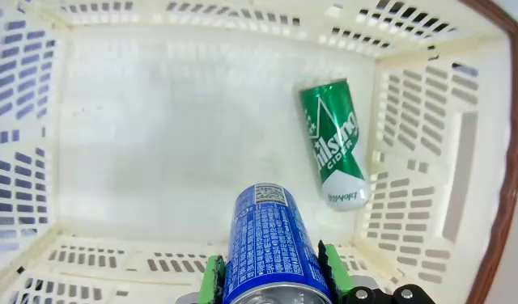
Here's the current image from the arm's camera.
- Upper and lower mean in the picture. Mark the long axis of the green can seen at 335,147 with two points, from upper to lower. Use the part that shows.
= 319,84 and 348,209
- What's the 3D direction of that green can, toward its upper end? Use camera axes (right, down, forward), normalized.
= (-0.27, -0.96, -0.10)
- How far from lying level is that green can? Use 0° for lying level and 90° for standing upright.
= 3°.
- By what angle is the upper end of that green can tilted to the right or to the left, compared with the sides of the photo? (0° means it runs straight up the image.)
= 13° left.
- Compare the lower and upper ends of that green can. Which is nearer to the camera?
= Upper.
